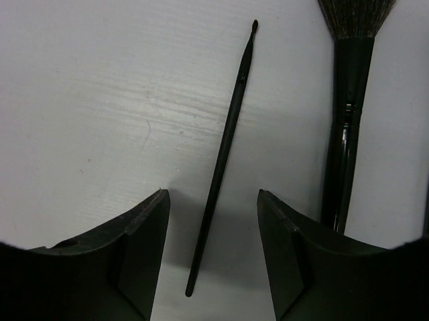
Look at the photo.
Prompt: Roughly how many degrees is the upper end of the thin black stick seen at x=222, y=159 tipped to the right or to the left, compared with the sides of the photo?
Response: to the right by 14 deg

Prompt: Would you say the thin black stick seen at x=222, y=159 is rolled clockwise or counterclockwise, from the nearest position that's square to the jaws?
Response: clockwise

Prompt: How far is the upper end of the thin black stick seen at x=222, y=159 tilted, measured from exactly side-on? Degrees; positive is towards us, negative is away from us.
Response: 5

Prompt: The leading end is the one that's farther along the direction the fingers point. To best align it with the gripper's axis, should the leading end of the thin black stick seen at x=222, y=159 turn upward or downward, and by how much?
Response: turn it downward by 46 deg

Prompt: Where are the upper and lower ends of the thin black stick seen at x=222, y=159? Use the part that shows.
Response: x=256, y=20 and x=188, y=296

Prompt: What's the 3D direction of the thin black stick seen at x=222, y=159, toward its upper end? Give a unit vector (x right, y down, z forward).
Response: [0.24, -0.97, -0.08]

